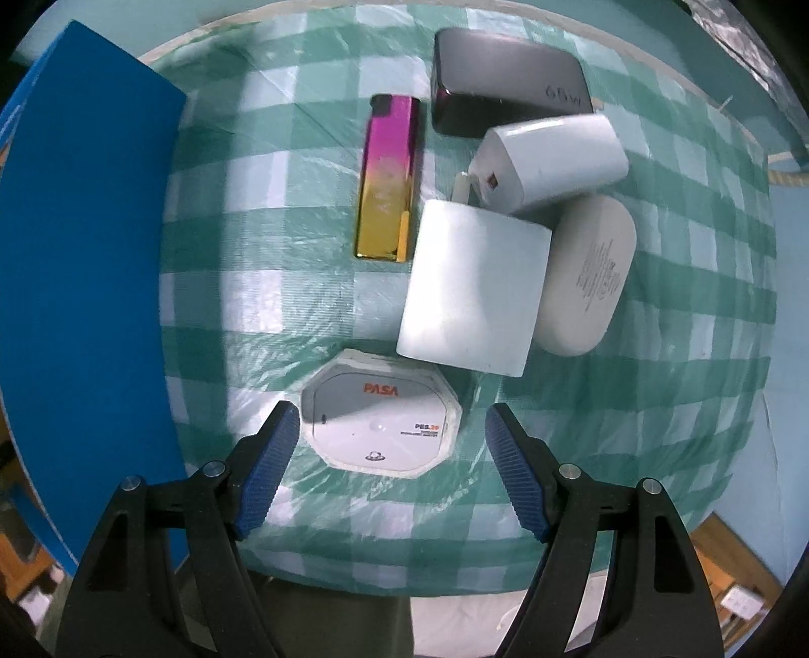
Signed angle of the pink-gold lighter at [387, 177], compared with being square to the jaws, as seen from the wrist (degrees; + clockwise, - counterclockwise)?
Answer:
4
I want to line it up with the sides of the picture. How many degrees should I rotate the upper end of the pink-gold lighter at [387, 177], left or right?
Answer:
turn it left by 5 deg
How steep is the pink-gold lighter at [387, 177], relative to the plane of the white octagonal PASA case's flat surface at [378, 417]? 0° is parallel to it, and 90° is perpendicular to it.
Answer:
1 deg
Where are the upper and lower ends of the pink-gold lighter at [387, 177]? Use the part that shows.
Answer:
[394, 94] and [380, 260]
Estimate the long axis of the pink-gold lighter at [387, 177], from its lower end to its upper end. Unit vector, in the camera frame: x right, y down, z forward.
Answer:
(0.08, -0.98, -0.17)
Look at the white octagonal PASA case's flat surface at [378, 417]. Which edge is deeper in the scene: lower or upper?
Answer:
lower
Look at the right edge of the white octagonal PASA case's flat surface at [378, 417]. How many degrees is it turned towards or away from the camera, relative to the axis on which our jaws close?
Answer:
towards by 3 deg
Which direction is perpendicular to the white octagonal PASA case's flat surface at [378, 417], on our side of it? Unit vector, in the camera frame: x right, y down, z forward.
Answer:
(-0.02, 0.15, -0.99)
